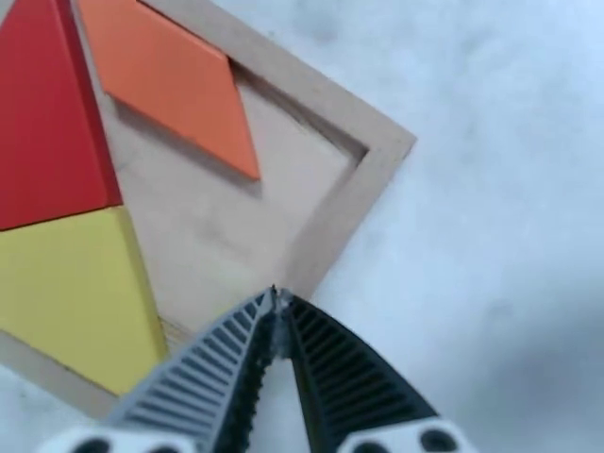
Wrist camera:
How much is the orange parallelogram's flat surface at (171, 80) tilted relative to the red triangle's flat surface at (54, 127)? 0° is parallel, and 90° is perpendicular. 1 degree
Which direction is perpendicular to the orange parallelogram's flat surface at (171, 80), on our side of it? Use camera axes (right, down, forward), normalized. [-0.01, 0.21, -0.98]
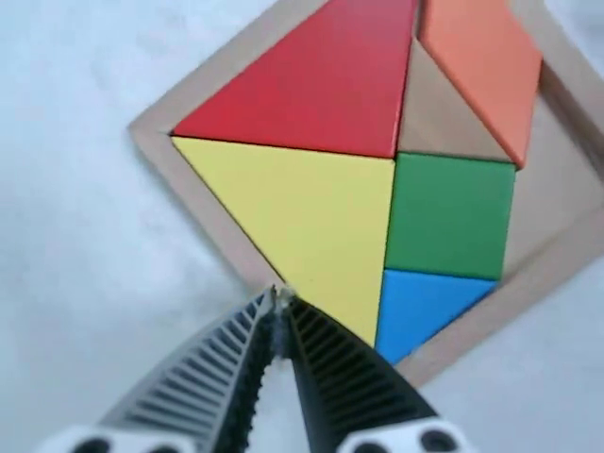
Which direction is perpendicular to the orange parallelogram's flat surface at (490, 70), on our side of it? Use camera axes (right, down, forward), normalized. [0.01, 0.01, -1.00]
